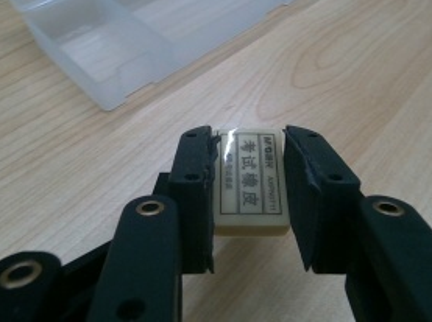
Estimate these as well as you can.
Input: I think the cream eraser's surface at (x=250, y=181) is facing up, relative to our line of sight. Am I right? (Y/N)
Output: Y
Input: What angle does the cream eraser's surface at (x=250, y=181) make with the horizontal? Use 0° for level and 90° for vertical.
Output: 2 deg.
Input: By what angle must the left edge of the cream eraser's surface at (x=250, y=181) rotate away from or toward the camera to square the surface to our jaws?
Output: 0 deg.
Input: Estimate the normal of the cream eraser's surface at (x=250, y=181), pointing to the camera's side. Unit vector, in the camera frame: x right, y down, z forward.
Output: [0.01, -0.54, -0.84]
